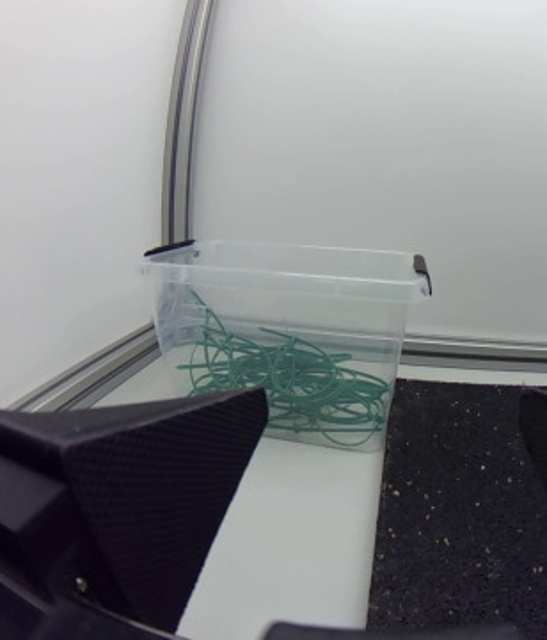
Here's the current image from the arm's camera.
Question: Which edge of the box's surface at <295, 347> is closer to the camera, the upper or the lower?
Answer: Upper.

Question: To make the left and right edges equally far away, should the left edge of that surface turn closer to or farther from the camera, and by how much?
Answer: Turn it 19° closer to the camera.

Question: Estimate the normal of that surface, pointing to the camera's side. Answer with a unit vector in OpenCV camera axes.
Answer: (-0.34, 0.38, -0.86)

